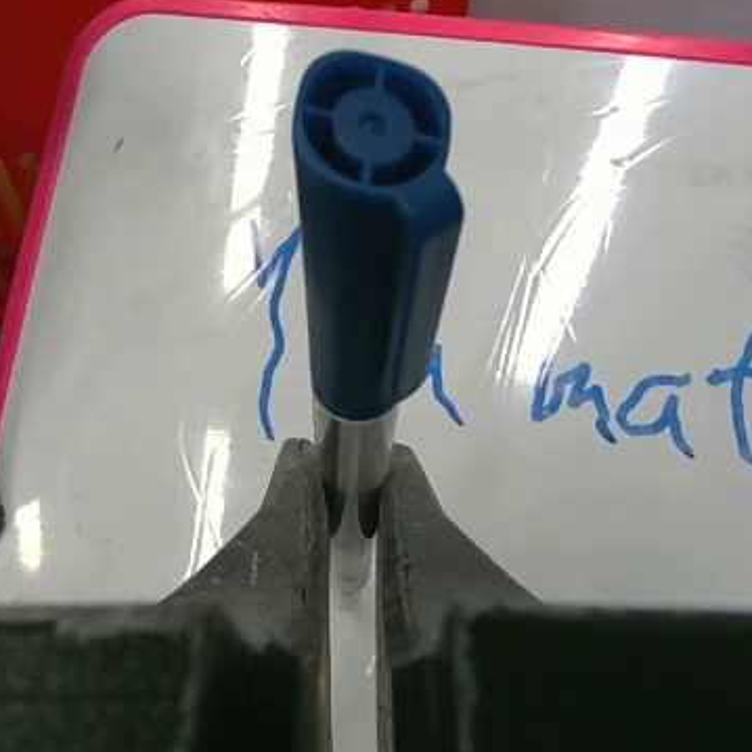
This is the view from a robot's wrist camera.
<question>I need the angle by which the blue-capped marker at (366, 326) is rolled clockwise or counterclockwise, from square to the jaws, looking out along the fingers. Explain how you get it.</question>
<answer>Ends: lower (347, 591); upper (385, 54)
Axis, upper to lower (right, down, forward): [-0.05, 0.47, 0.88]
Fingers: [-0.01, -0.77, 0.63]
Result: 3° CW</answer>
